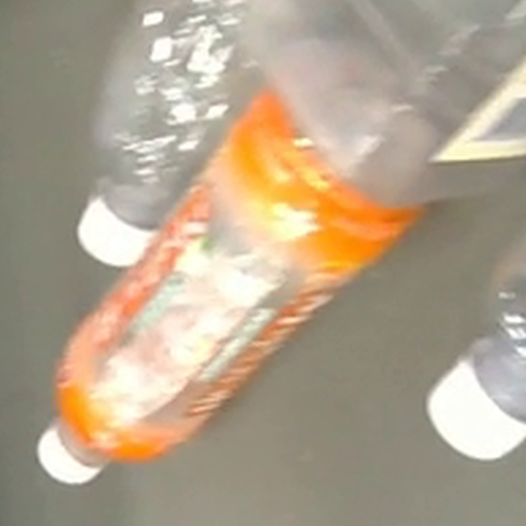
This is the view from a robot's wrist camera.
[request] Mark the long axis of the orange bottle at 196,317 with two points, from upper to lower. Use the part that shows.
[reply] 345,144 and 58,479
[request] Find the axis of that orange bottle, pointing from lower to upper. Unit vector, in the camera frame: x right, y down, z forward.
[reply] x=0.55, y=-0.62, z=-0.55
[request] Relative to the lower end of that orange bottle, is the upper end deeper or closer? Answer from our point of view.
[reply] Closer.
